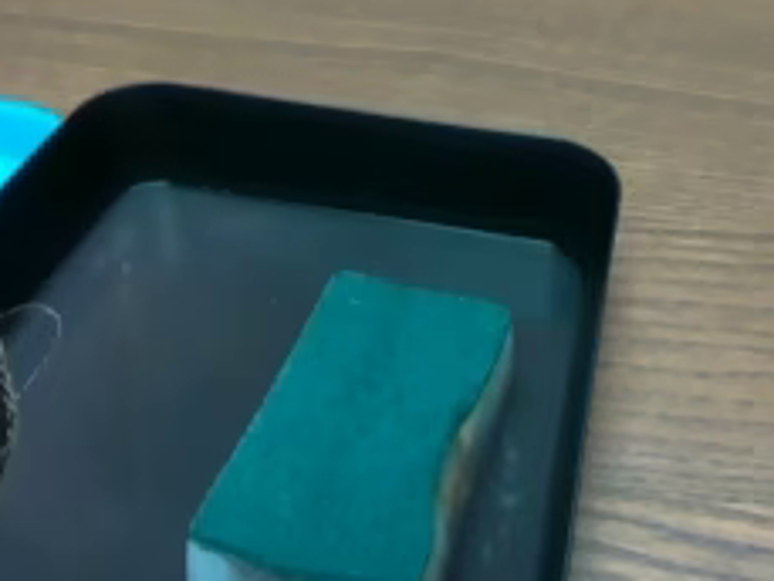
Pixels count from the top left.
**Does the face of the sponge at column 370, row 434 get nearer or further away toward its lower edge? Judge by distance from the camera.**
Nearer

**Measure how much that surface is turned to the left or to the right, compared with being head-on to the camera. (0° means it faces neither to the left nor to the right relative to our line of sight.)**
0°

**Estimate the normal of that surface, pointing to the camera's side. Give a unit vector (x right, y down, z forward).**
[0.02, -0.73, -0.68]

